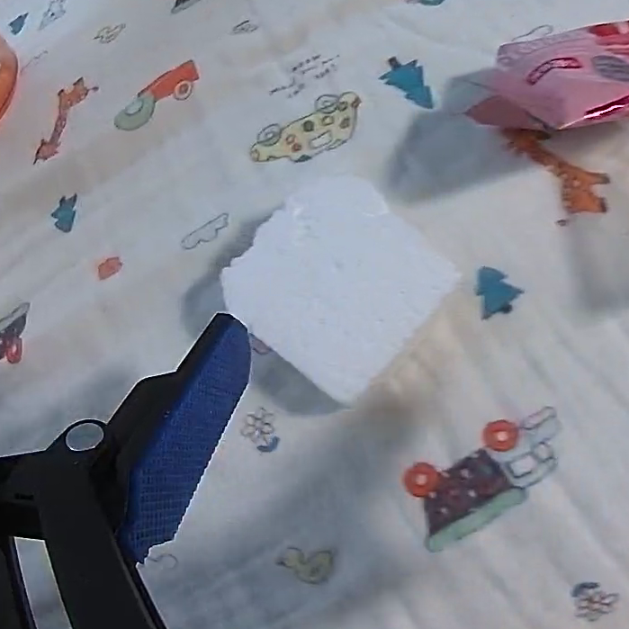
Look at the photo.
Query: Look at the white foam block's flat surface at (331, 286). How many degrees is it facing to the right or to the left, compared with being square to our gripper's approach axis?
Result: 0°.
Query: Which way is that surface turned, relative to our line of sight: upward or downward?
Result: Upward.
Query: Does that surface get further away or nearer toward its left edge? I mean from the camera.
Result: Further away.
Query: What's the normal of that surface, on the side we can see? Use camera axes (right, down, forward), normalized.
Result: [-0.20, -0.25, -0.95]
